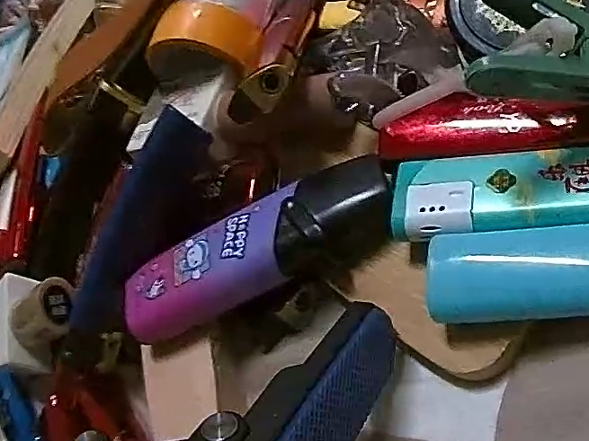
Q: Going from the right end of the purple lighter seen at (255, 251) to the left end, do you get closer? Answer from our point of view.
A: No
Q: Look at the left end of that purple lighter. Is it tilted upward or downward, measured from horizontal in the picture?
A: Down
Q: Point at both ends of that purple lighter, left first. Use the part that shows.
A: (126, 322) and (389, 183)
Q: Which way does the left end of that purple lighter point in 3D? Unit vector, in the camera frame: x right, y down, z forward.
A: x=-0.88, y=0.43, z=0.22
